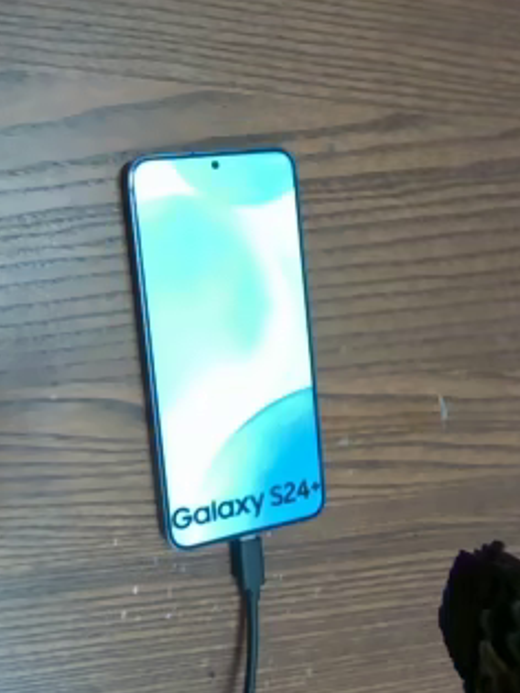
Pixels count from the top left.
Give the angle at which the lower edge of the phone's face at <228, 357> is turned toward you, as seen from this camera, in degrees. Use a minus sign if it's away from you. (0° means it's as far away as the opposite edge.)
-6
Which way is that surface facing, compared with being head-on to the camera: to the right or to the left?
right
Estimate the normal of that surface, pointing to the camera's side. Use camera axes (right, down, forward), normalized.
[0.53, 0.07, -0.84]
